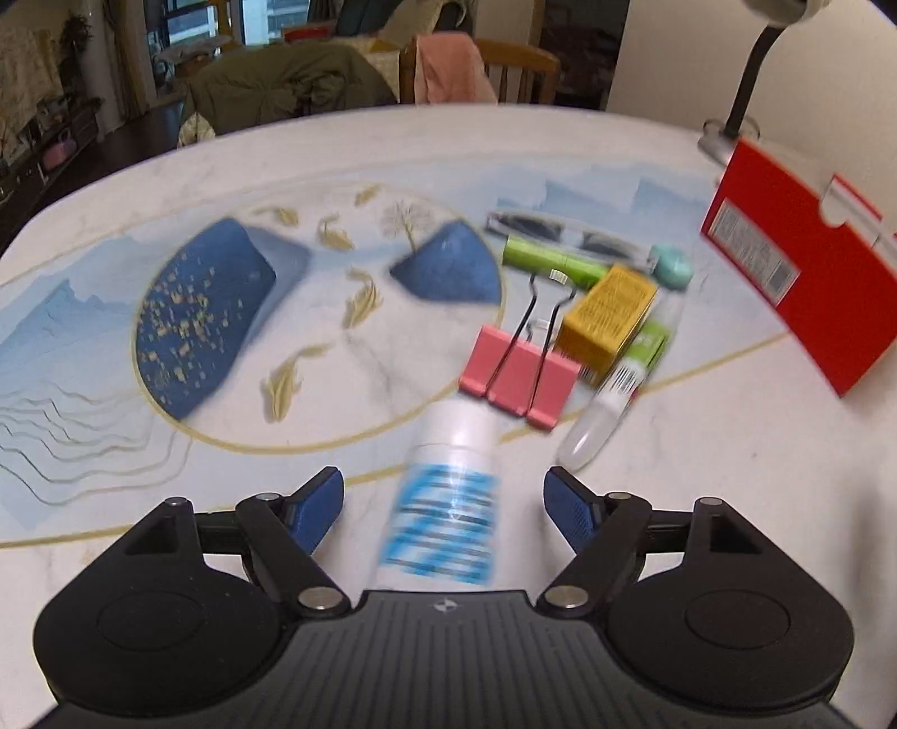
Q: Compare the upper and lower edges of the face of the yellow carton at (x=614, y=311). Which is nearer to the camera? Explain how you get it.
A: Normal (right, down, forward): x=0.07, y=-0.62, z=-0.78
Result: Lower.
